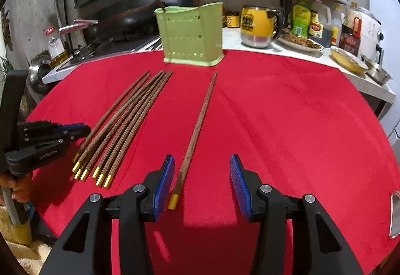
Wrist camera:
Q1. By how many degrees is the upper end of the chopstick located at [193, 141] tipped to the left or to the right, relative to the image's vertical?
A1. 18 degrees right

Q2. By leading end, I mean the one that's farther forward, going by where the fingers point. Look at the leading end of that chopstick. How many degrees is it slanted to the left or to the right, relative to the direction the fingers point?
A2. 15 degrees right

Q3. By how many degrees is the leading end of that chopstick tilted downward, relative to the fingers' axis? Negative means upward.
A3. -32

